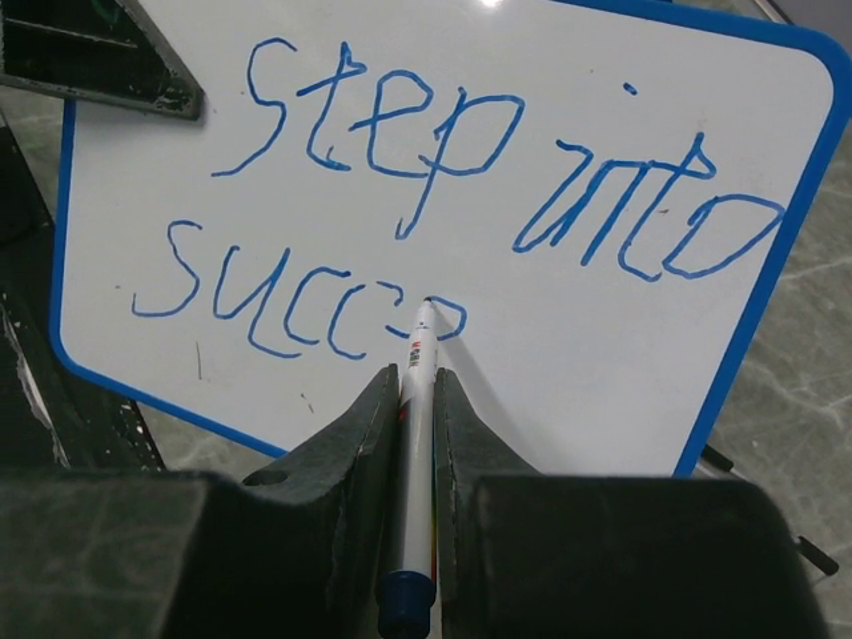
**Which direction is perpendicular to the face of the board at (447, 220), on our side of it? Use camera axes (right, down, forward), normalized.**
(-0.27, 0.20, -0.94)

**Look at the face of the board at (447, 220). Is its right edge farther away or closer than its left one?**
closer

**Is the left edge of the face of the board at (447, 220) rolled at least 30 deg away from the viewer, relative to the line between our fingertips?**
no

